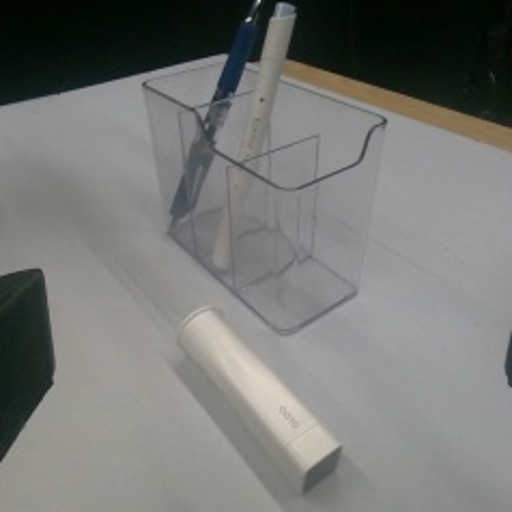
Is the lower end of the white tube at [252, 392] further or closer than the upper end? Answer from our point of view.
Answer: closer
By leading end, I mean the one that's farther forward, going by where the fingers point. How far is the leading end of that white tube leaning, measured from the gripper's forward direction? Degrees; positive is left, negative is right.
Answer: 37
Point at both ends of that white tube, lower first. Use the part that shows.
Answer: [325, 475] and [187, 317]
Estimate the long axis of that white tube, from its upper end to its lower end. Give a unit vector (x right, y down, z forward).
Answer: [0.62, 0.53, -0.59]
